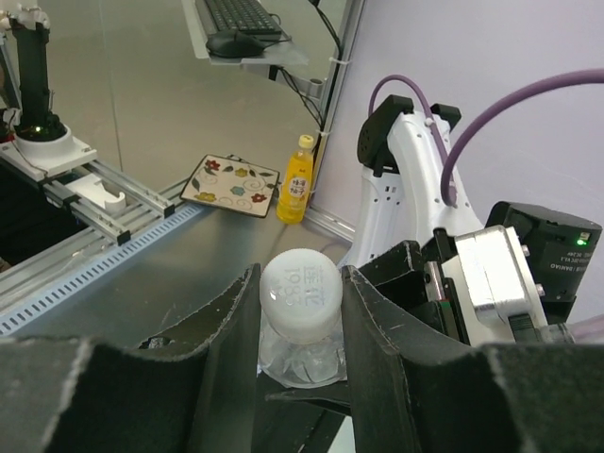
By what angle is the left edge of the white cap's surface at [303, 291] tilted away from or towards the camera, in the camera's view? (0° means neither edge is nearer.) 0 deg
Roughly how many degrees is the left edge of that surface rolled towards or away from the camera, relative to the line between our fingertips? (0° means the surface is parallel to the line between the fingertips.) towards the camera by 1 deg
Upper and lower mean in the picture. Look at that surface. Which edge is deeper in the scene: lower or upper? the upper edge
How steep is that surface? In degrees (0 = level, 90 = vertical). 29 deg
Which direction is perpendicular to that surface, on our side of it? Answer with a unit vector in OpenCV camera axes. [0.00, -0.36, -0.93]
